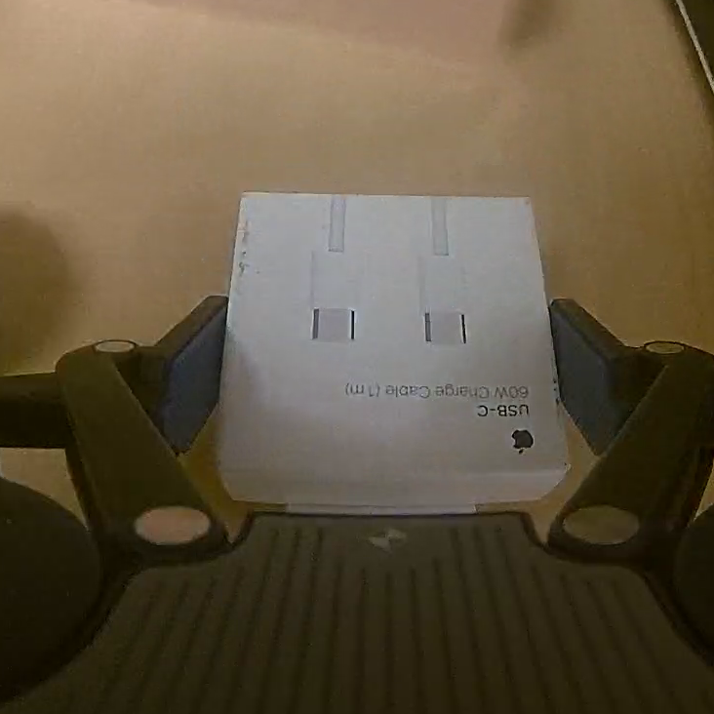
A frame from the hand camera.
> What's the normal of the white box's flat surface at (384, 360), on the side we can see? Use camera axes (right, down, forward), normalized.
x=-0.01, y=-0.45, z=-0.89
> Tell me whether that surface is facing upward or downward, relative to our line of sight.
Upward.
